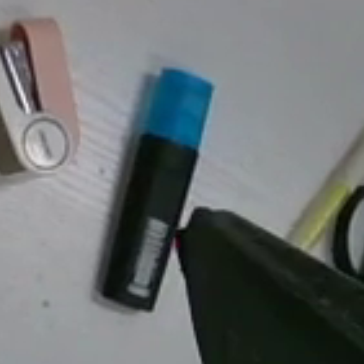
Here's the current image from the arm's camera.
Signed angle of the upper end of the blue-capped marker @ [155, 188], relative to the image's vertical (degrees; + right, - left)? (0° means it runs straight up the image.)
16
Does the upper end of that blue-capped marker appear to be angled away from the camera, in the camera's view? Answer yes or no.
yes
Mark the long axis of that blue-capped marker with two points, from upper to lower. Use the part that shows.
[188, 72] and [121, 305]
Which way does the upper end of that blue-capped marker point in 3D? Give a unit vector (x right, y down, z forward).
(0.26, -0.94, 0.21)
